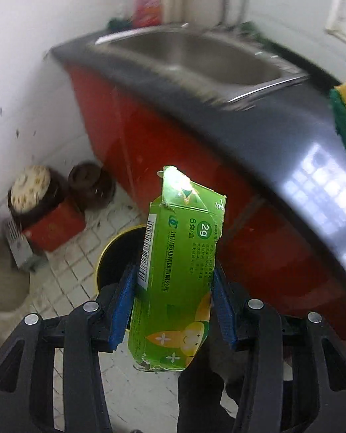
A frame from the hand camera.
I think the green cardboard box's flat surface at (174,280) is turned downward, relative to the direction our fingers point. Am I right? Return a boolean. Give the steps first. Normal (right, down, forward): x=0.30, y=-0.09, z=-0.95
Fingers: x=-0.02, y=-0.26, z=0.96
Result: false
